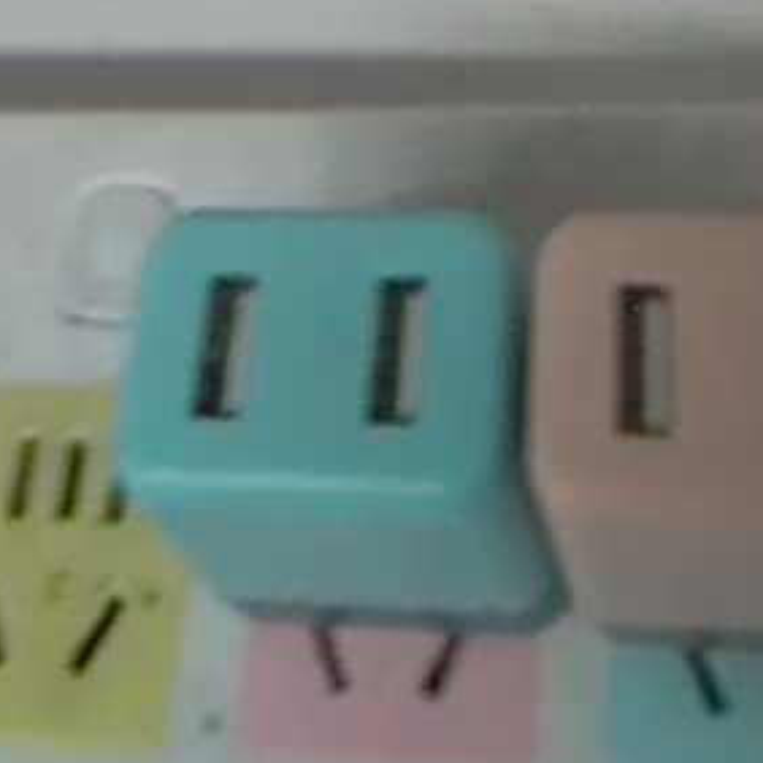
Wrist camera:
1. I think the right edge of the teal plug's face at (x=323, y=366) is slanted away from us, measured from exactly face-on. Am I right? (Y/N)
N
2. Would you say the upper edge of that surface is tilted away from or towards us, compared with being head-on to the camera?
Away
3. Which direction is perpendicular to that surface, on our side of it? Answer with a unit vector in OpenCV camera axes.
(-0.25, -0.27, -0.93)
